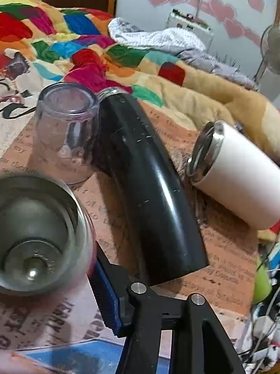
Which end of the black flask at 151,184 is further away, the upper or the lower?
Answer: upper
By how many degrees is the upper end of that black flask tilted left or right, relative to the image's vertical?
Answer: left by 21°
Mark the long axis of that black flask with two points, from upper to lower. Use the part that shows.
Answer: 108,96 and 178,278
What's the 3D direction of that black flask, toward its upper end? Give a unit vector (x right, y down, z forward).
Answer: (-0.32, -0.85, 0.41)
